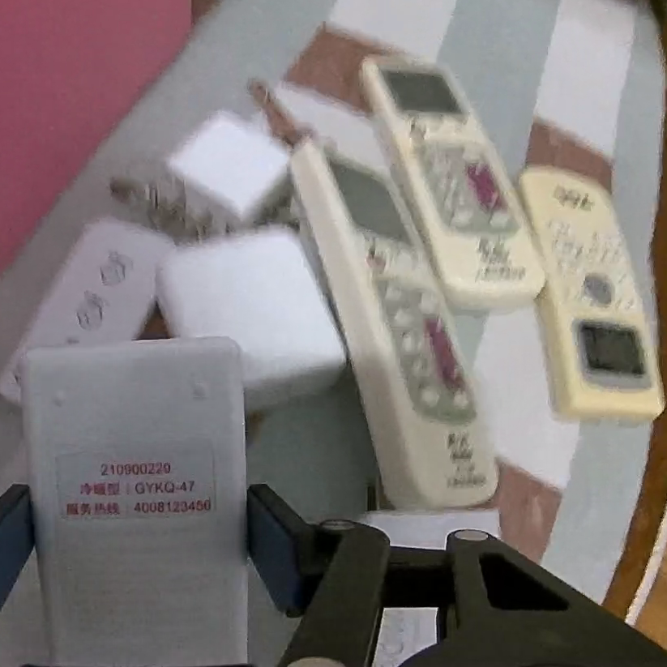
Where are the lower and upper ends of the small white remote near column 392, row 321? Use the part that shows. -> column 451, row 512 and column 315, row 136
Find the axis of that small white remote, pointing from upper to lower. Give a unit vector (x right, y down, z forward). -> [0.29, 0.88, -0.38]
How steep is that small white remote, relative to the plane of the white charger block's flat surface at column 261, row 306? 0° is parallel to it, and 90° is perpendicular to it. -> 2 degrees
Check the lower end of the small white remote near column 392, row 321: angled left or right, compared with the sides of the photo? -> right
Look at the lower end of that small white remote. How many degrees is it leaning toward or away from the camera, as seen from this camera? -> toward by 24 degrees
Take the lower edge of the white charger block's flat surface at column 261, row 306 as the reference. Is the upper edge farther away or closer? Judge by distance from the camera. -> farther away
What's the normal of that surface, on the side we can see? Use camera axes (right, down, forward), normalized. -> [0.18, -0.41, -0.90]
